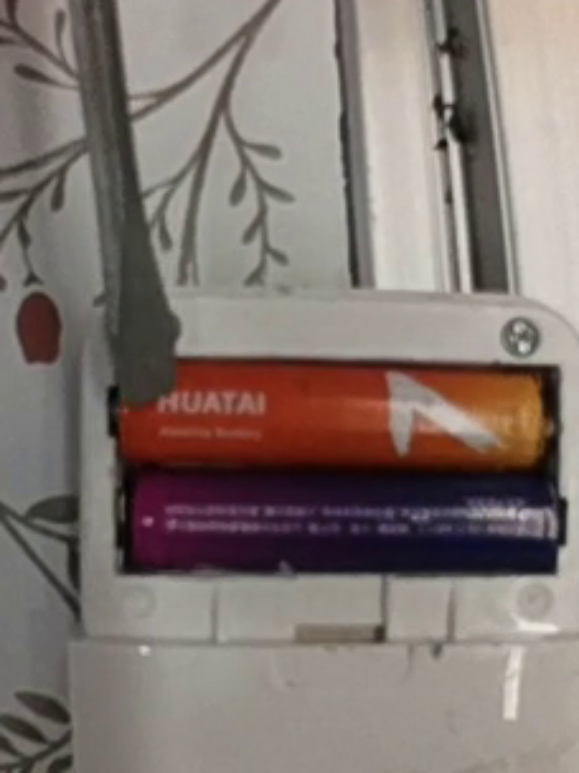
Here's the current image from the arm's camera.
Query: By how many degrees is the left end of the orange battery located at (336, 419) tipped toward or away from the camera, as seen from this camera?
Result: Toward by 6 degrees.
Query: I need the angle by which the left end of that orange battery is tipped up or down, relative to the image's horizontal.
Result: Up by 2 degrees.
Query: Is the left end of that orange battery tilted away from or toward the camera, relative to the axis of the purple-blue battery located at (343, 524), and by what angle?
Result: Toward by 1 degree.
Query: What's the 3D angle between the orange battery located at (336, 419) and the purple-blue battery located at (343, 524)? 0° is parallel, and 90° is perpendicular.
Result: 1 degree.
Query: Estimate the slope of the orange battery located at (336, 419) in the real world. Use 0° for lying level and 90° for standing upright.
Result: 0 degrees.
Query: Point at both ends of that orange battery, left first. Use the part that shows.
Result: (120, 413) and (552, 426)
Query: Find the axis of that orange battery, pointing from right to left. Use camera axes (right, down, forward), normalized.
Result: [-1.00, -0.03, -0.05]
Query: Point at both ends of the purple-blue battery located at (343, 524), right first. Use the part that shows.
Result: (559, 526) and (127, 519)
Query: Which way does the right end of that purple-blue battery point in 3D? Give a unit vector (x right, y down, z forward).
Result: [1.00, 0.03, 0.03]
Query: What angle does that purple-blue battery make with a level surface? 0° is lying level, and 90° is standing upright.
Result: 2 degrees.
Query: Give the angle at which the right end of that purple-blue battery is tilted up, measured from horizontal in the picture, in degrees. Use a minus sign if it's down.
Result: -1
